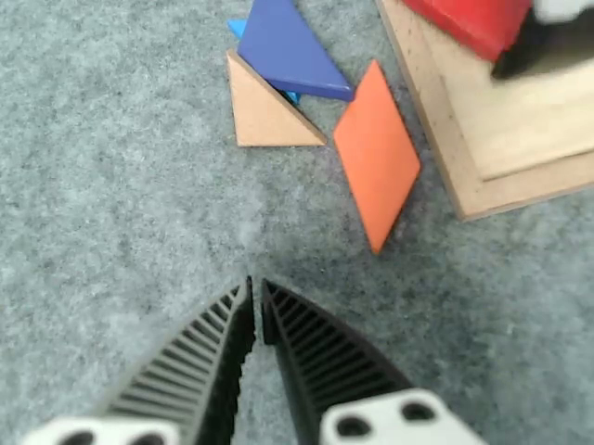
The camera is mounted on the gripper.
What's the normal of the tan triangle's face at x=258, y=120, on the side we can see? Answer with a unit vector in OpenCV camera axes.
[-0.09, 0.14, -0.99]

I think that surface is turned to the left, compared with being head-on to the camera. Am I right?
yes

